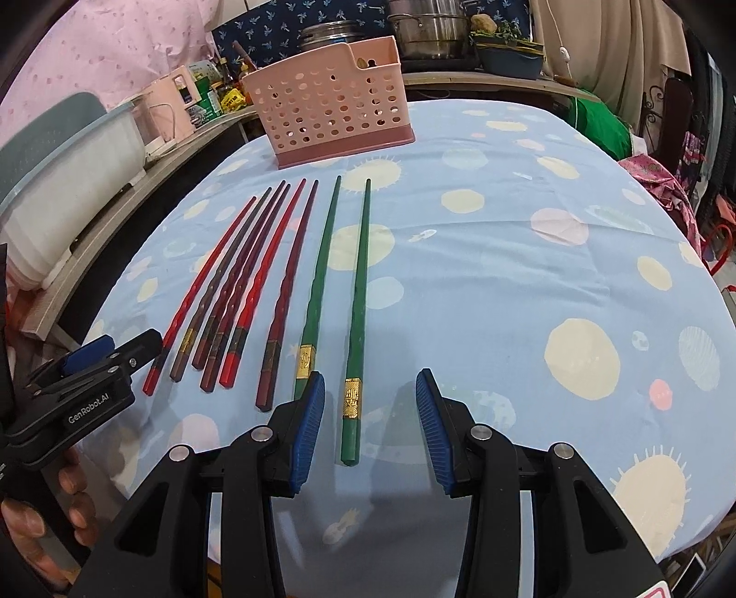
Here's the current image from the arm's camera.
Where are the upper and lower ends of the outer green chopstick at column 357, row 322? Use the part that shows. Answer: column 368, row 179 and column 349, row 465
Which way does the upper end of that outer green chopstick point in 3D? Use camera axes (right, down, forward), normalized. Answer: x=0.04, y=-0.76, z=0.65
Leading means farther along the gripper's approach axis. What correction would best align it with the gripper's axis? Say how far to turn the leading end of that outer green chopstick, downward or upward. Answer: Turn it down by 37 degrees
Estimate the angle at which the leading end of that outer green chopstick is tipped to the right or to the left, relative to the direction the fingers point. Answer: Right by 2 degrees
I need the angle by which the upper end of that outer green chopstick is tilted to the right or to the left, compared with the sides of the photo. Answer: Right by 4 degrees
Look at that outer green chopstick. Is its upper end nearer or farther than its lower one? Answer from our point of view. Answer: Farther
